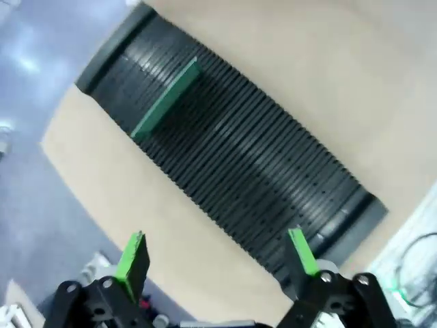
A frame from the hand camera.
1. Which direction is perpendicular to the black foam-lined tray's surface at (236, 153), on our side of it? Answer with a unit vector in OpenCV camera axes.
(-0.20, 0.01, -0.98)
